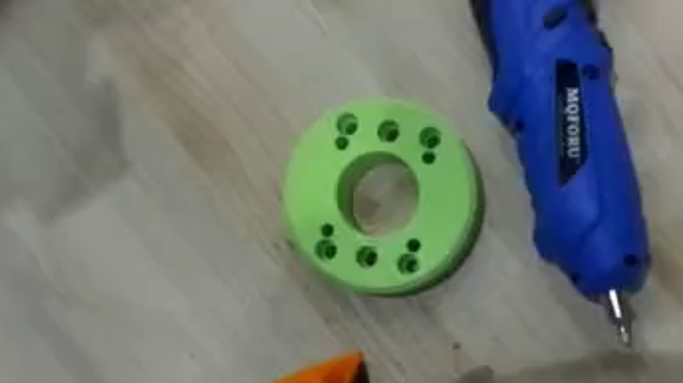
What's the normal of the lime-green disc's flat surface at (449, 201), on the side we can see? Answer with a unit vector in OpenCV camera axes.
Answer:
[-0.29, -0.20, -0.94]
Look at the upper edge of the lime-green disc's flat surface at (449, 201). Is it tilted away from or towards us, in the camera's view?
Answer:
Away from us.
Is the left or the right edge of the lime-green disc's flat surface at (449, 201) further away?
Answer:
The left edge.
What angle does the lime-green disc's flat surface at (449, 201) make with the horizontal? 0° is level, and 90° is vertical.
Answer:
1°.
